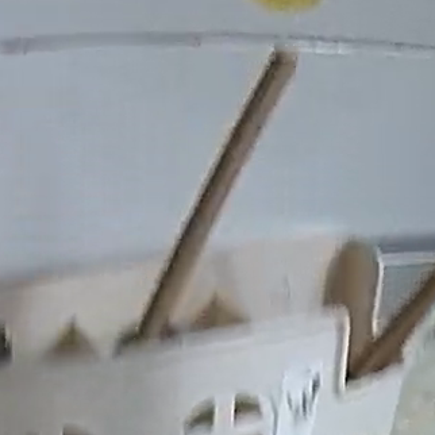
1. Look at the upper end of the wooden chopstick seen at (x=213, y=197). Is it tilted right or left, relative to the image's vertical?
right
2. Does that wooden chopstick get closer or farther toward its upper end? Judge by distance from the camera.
closer
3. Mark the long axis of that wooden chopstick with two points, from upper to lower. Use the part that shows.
(x=289, y=51) and (x=141, y=346)
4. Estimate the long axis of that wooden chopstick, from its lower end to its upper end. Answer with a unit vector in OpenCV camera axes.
(0.43, -0.88, -0.21)
